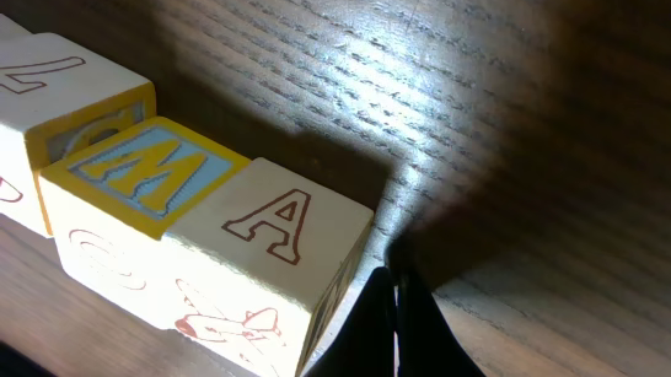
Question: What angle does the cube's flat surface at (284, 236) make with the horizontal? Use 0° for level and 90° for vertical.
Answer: 89°

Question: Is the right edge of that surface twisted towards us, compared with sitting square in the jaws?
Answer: no

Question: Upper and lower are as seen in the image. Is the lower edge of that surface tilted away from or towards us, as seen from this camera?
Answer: towards

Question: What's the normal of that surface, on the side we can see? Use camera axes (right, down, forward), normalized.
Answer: (0.19, -0.72, -0.66)

